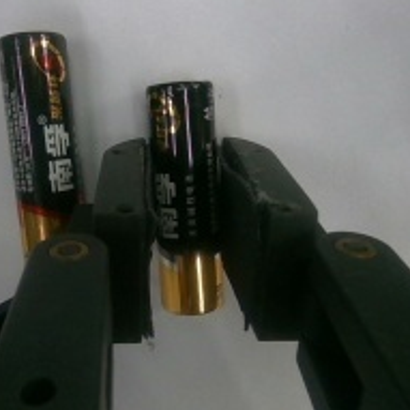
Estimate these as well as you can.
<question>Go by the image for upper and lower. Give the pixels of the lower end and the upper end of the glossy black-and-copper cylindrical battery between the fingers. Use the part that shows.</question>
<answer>(194, 314) and (177, 83)</answer>
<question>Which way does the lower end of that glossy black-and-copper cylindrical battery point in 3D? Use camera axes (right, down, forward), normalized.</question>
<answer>[0.07, 0.99, 0.15]</answer>
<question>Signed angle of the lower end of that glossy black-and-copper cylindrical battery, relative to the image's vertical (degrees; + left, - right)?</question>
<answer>-4</answer>
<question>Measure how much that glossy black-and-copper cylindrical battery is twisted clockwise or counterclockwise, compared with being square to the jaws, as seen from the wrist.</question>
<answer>Counterclockwise by 5°.</answer>
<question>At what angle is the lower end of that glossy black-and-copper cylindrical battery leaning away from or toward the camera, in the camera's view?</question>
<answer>Away from the camera by 8°.</answer>
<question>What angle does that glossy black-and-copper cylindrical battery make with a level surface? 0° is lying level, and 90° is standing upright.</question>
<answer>3°.</answer>
